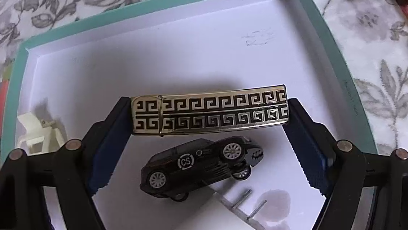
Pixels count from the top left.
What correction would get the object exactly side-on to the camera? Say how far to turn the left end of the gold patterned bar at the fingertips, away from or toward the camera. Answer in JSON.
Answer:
{"turn": "none", "degrees": 0}
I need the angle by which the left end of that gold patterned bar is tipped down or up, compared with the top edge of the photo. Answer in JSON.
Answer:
{"direction": "down", "degrees": 5}
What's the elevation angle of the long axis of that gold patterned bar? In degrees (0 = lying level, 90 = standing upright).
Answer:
6 deg
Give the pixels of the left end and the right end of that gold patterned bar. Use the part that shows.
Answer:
[132, 117] and [287, 103]
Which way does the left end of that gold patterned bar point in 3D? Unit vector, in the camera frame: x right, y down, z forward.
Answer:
x=-1.00, y=0.09, z=0.03
